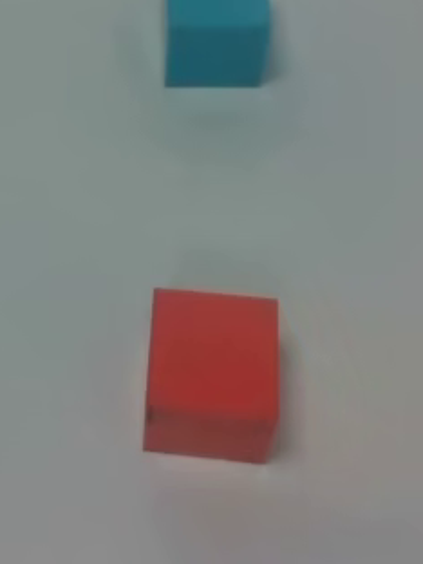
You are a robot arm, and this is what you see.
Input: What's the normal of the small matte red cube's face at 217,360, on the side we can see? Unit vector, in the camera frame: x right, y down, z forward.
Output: x=0.09, y=-0.45, z=-0.89
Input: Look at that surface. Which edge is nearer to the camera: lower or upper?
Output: lower
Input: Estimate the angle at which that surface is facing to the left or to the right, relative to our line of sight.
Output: right by 6°
